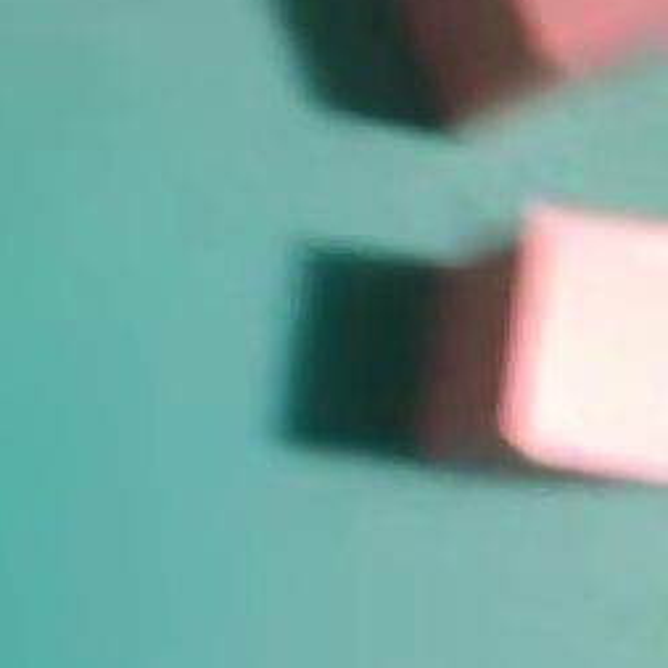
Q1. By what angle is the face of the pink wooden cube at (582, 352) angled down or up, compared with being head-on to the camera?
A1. 9 degrees up

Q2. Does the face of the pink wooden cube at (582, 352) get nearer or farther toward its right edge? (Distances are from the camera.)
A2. farther

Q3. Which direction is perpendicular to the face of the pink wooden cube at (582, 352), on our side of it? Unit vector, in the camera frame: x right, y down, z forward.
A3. x=0.29, y=-0.17, z=-0.94

